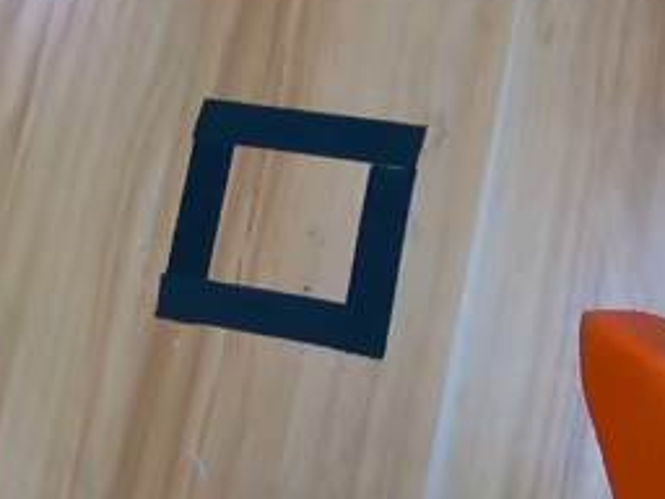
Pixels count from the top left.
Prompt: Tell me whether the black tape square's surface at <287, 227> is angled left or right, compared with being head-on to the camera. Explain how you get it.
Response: Normal (right, down, forward): x=-0.18, y=-0.22, z=-0.96
Result: Left

